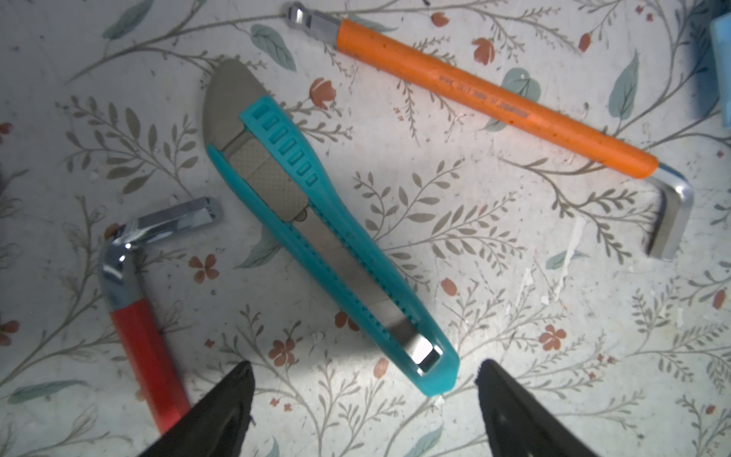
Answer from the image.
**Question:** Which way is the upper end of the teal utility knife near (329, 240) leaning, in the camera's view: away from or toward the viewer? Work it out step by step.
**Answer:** Ends: upper (201, 76); lower (447, 392)
Axis, lower to upper (right, down, forward): x=-0.61, y=-0.77, z=-0.17
Result: Toward

